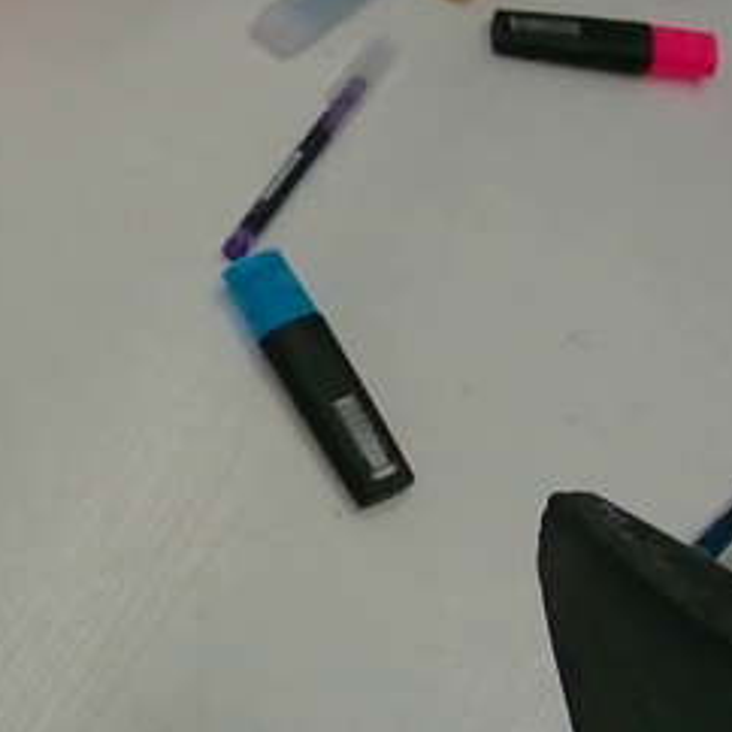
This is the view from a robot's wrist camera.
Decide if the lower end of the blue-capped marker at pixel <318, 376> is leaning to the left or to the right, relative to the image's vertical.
to the right
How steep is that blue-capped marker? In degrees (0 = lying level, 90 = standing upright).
3°
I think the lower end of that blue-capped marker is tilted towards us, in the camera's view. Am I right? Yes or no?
yes
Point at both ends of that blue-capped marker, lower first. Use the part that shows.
<389, 498> and <248, 256>
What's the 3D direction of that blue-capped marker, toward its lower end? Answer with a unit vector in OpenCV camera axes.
(0.49, 0.82, -0.29)
